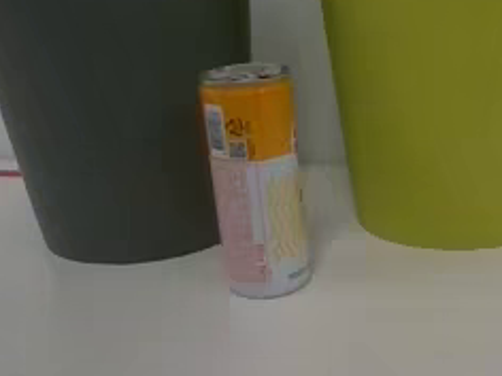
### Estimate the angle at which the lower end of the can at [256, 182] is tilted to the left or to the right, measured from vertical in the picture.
to the right by 6 degrees

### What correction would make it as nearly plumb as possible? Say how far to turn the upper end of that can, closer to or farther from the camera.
0 degrees

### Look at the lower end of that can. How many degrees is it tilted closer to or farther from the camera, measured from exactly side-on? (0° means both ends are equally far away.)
farther from the camera by 18 degrees

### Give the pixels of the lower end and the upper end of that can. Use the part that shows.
[269, 297] and [244, 64]

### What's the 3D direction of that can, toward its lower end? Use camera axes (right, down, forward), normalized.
x=0.10, y=0.94, z=0.31

